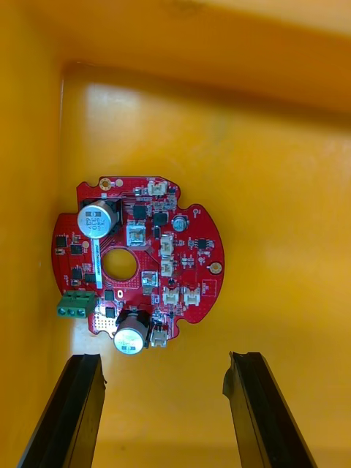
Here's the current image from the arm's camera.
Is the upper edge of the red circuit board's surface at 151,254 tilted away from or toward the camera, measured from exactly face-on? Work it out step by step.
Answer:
Normal (right, down, forward): [-0.07, 0.27, -0.96]
Result: Toward
